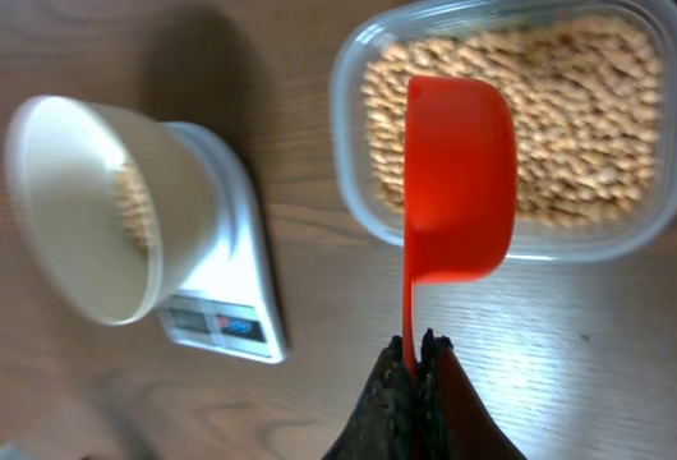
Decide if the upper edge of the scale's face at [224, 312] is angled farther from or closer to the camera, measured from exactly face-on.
Closer to the camera
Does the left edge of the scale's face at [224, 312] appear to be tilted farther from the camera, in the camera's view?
Yes
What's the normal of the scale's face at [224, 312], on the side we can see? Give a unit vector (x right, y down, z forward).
(-0.54, 0.36, -0.76)
